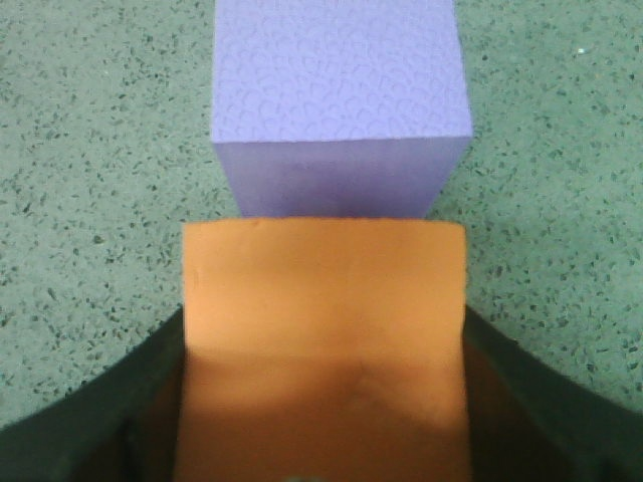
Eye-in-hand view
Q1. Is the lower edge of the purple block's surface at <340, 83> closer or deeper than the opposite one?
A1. Closer.

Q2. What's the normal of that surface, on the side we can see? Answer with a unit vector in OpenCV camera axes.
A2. (-0.01, -0.31, -0.95)

